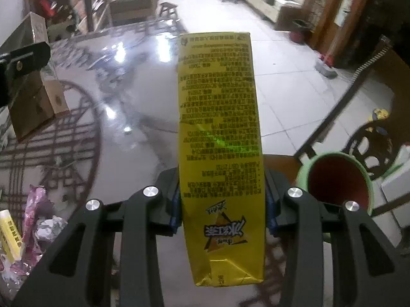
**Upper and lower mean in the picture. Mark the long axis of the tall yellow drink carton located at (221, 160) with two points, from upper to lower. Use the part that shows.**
(214, 31) and (228, 286)

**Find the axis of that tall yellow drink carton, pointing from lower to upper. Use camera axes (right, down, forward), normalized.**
x=-0.05, y=-1.00, z=-0.01

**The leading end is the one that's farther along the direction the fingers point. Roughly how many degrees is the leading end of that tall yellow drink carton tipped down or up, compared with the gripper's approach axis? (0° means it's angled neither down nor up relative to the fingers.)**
62 deg up

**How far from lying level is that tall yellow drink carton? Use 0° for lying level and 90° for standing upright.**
28 deg

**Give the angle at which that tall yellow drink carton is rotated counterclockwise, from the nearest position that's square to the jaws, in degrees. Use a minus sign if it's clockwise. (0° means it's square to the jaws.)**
4

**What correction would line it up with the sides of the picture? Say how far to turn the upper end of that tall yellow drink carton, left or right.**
turn it 3 deg right

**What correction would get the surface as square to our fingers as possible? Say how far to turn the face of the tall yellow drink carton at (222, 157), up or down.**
turn it 28 deg down

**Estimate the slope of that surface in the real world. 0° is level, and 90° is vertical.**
30 deg

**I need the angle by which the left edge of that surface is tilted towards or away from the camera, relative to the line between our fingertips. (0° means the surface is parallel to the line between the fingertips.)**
1 deg towards

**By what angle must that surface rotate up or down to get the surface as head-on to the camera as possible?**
turn it 2 deg up

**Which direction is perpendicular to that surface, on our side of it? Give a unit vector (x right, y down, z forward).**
x=-0.07, y=0.01, z=-1.00

